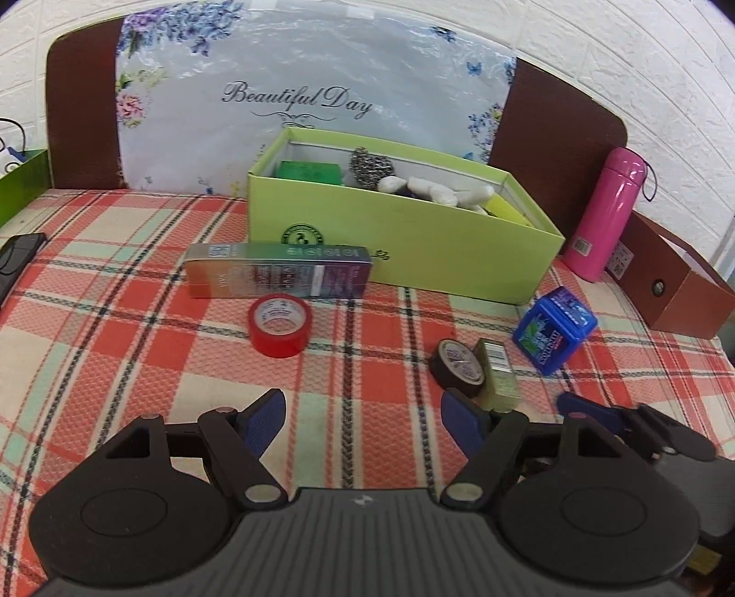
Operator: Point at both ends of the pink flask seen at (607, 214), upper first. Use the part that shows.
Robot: (632, 151) and (577, 275)
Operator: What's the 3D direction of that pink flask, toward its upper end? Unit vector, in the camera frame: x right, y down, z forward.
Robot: x=0.30, y=-0.83, z=-0.46
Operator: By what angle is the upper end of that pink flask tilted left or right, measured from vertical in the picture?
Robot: right by 24 deg
